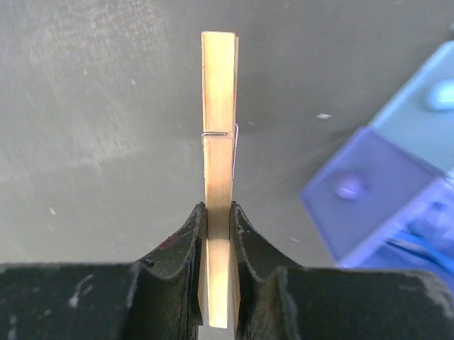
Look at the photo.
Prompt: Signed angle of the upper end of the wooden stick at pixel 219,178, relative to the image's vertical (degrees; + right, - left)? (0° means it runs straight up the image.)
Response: 1

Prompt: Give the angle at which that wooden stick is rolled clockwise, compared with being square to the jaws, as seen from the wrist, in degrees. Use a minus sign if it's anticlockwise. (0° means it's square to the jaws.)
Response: 1

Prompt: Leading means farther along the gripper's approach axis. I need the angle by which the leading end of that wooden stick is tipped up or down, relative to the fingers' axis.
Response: 68° up.

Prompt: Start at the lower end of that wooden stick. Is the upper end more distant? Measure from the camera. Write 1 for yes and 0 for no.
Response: 0

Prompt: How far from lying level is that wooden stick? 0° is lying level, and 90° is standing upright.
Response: 1°.

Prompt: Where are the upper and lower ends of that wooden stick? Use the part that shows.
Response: 221,32 and 217,327

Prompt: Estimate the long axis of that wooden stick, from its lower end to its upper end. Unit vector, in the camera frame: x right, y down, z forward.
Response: x=0.02, y=-0.89, z=-0.46

